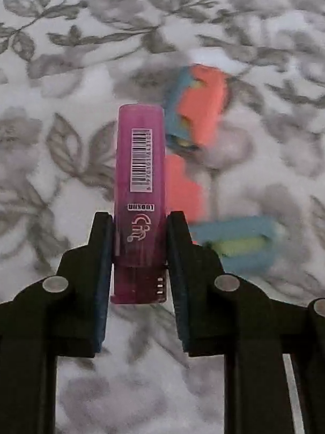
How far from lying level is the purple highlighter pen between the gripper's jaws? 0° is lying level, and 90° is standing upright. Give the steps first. Ends: lower (139, 304); upper (139, 104)
Axis, upper to lower (right, down, forward): [0.02, 0.98, -0.17]
Up: [0.13, -0.23, -0.96]
Result: 4 deg
